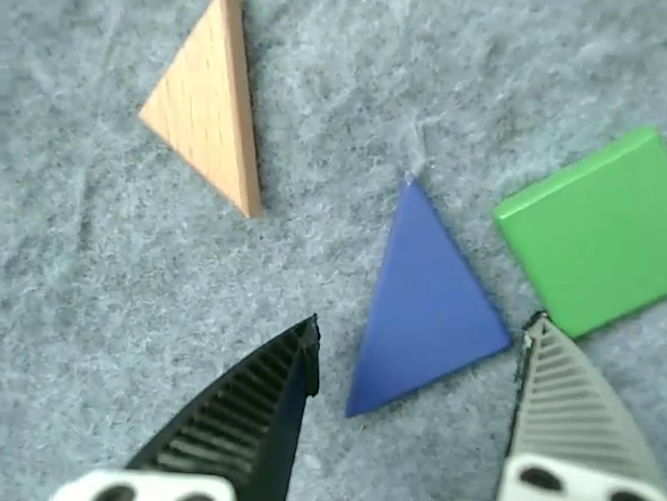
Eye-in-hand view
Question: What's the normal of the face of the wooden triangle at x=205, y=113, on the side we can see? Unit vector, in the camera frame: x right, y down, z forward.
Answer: x=-0.22, y=0.27, z=-0.94

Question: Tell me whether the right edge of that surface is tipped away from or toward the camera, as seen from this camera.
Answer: Toward.

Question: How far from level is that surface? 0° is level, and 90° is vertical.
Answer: 5°.

